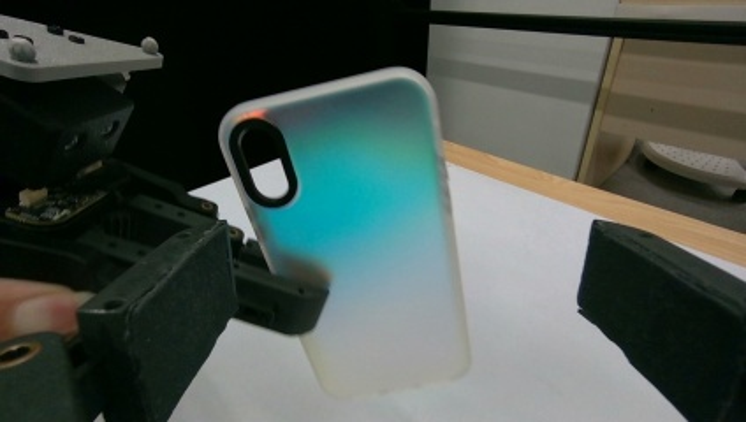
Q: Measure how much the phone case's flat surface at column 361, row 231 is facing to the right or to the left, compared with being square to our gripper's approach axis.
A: 1° right
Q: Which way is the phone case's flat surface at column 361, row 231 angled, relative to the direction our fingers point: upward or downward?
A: Down
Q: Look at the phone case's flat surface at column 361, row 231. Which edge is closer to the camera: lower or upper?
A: Upper
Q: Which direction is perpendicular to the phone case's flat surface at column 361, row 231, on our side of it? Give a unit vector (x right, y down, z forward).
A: [0.02, 0.45, -0.89]
